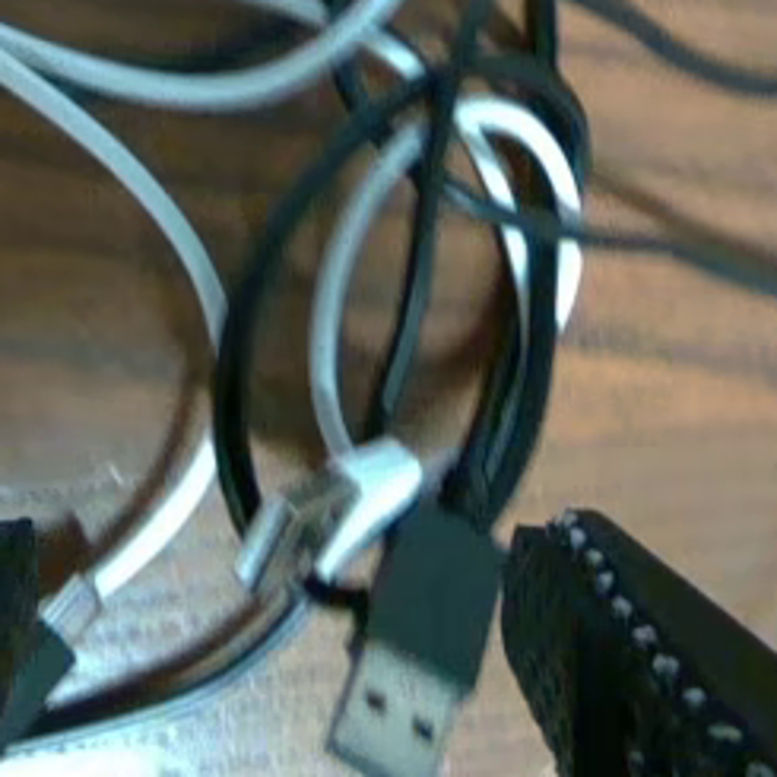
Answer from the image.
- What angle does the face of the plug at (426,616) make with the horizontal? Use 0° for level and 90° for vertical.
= 36 degrees
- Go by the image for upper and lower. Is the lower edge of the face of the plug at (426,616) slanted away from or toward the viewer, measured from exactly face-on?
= toward
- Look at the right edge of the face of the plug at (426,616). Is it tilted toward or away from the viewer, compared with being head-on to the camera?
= away
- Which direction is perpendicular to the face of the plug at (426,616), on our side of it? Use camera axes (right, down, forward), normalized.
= x=0.33, y=-0.46, z=-0.82
